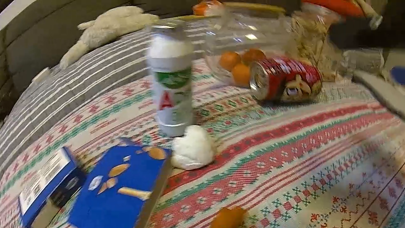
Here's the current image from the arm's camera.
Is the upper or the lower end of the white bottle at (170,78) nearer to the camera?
upper
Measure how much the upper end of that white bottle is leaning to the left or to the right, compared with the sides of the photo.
left by 5°
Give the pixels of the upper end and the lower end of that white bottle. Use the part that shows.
(167,22) and (177,136)
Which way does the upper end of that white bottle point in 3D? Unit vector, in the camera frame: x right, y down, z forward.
x=0.01, y=-0.80, z=-0.60
